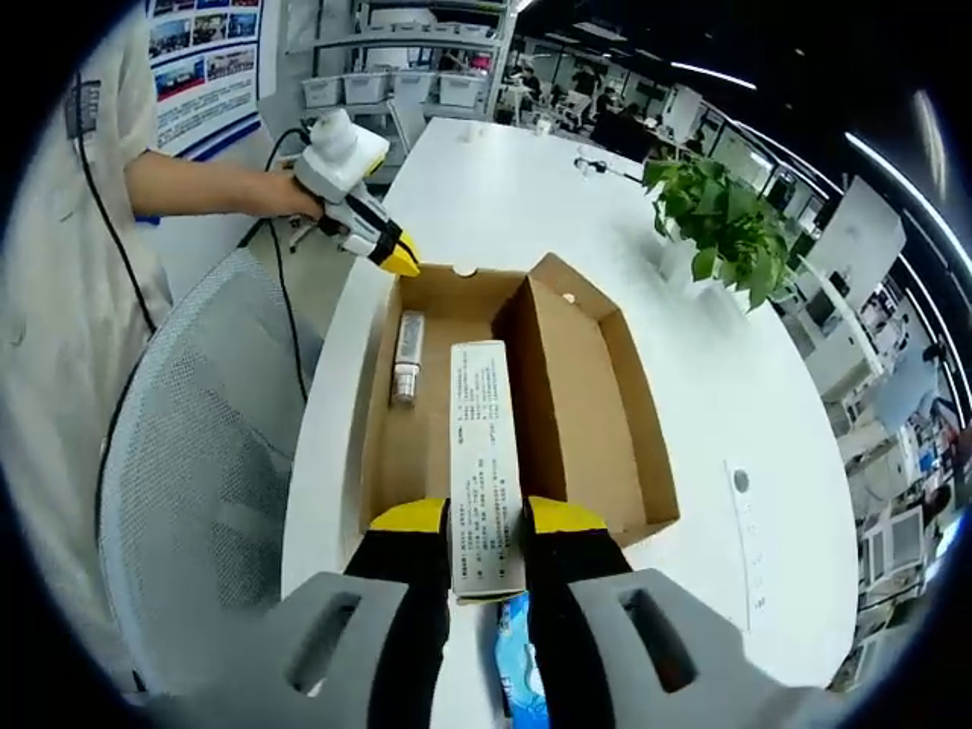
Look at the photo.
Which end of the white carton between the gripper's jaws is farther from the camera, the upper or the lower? The upper end.
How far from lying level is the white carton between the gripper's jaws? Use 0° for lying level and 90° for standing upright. 4°.
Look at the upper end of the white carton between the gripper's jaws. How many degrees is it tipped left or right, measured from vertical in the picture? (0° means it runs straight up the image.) Left by 4°.
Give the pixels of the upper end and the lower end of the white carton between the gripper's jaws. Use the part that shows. 478,341 and 494,598
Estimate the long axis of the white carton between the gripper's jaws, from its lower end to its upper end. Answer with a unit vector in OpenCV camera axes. [-0.06, -0.78, 0.63]
